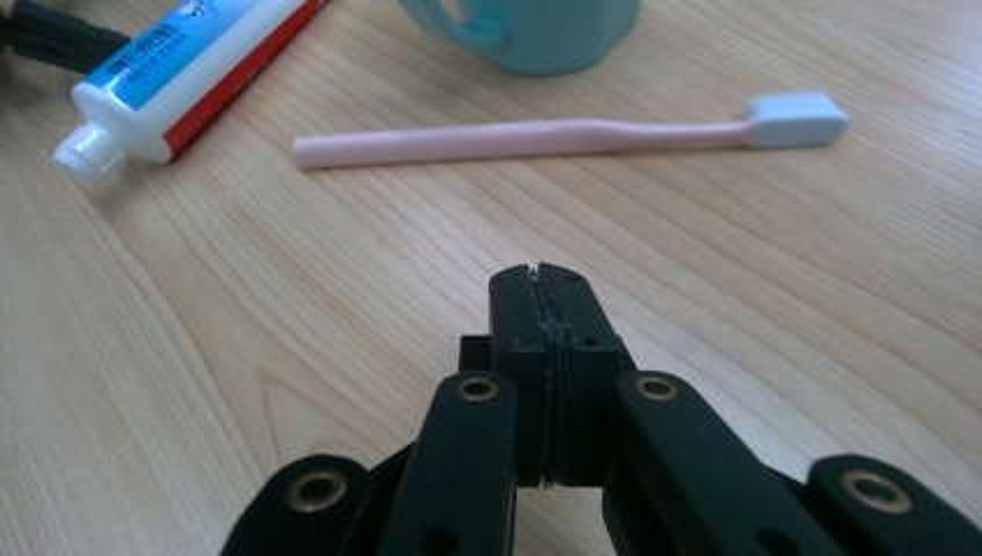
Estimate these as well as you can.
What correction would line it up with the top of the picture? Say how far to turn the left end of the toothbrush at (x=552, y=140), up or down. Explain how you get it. Ends: left (x=293, y=151); right (x=847, y=129)
Result: Turn it up by 2 deg.
